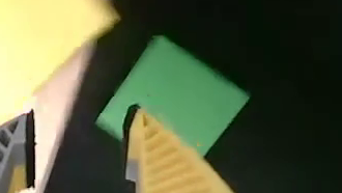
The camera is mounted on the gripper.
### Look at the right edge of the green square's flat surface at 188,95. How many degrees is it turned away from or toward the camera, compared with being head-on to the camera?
2 deg away

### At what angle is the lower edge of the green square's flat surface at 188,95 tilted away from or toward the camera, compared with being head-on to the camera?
2 deg toward

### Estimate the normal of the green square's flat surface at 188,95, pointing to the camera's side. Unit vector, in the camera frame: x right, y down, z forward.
[0.00, -0.03, -1.00]

